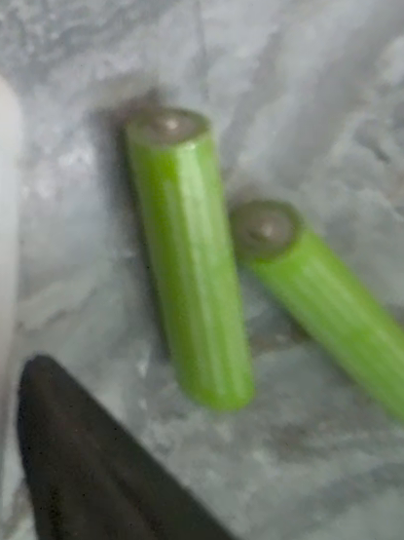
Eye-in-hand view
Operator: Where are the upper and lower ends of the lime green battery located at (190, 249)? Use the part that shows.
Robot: (168, 108) and (214, 409)
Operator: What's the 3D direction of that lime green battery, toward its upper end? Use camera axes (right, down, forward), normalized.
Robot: x=-0.05, y=-0.82, z=-0.57
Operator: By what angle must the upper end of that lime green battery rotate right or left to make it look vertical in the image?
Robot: turn it right by 9 deg
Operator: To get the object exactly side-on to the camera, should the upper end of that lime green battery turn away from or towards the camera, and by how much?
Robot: turn it away from the camera by 34 deg
